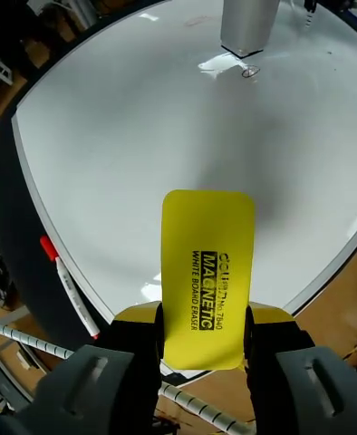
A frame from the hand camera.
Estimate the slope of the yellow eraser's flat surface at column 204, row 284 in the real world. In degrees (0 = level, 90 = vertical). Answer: 6°
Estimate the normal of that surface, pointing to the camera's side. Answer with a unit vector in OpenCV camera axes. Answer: (-0.08, -0.09, -0.99)
